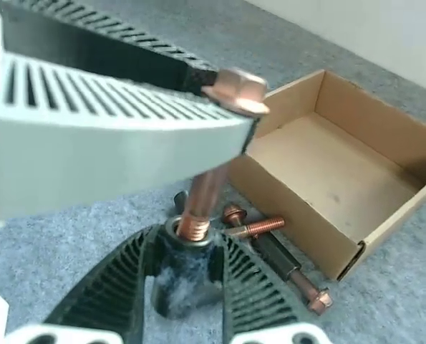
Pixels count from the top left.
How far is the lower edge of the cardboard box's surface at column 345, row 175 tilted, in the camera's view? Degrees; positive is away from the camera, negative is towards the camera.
-45

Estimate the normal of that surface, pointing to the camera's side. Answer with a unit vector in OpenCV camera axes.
[0.07, -0.68, -0.73]

